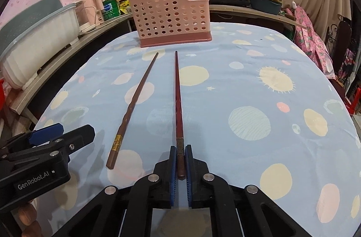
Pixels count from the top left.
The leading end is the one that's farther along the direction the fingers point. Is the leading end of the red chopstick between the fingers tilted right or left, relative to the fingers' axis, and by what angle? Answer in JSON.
{"direction": "left", "degrees": 3}
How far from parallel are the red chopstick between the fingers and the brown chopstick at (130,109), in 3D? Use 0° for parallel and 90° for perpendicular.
8 degrees
